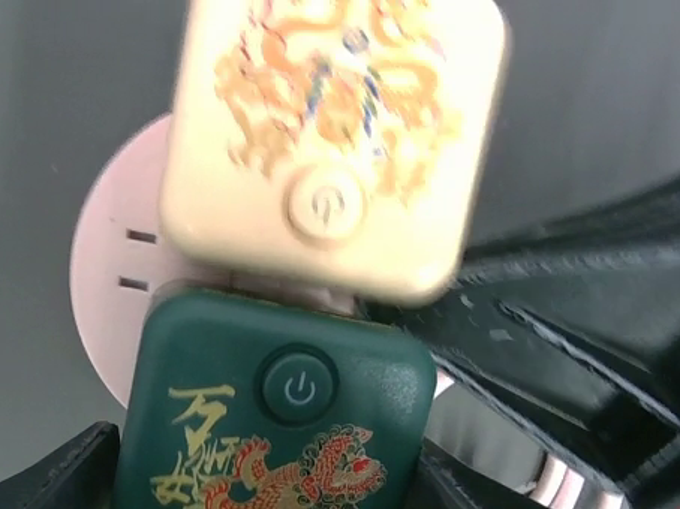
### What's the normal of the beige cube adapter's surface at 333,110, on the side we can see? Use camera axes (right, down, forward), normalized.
x=0.24, y=0.03, z=-0.97

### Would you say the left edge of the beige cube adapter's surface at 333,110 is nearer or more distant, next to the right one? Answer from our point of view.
Nearer.

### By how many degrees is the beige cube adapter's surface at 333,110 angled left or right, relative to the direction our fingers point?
Right by 7 deg.

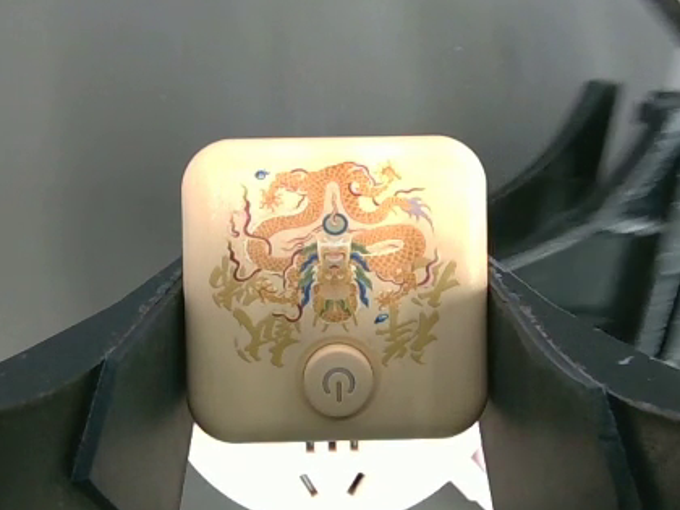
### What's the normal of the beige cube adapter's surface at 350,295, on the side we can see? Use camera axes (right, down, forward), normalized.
x=0.07, y=0.19, z=-0.98

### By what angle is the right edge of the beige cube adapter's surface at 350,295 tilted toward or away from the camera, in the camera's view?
Away by 5 deg.

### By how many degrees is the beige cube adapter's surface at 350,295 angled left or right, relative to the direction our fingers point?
Right by 6 deg.

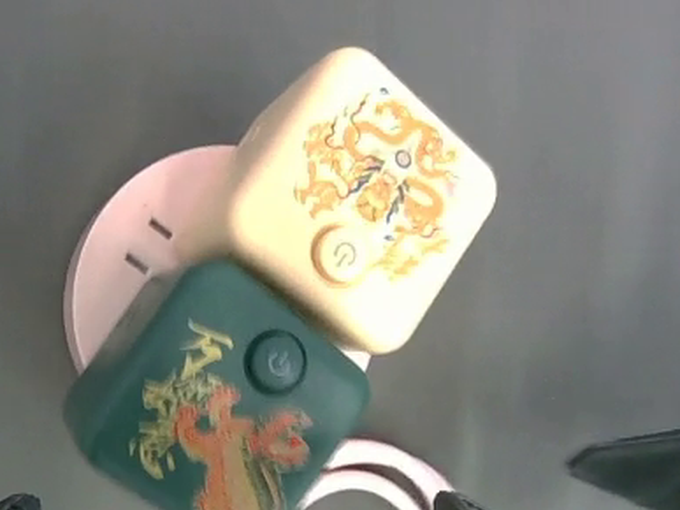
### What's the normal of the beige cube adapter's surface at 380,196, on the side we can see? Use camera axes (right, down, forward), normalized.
x=0.42, y=-0.07, z=-0.91

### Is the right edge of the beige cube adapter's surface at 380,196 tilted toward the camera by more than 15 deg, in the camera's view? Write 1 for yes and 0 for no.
0

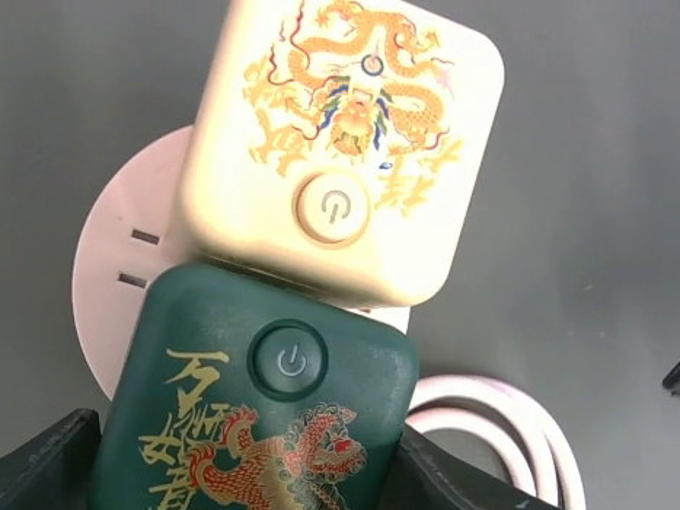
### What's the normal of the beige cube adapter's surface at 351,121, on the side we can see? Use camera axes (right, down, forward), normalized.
x=0.38, y=-0.10, z=-0.92

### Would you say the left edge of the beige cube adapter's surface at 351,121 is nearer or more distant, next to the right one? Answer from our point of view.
Nearer.

